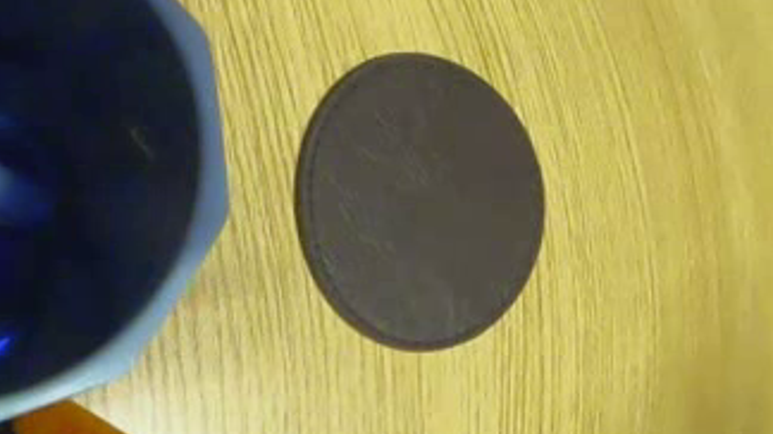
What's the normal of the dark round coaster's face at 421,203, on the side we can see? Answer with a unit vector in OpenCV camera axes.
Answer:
x=0.53, y=-0.05, z=-0.84
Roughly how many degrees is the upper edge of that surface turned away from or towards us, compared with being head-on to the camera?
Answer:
5 degrees away
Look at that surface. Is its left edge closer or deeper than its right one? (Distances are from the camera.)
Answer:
closer
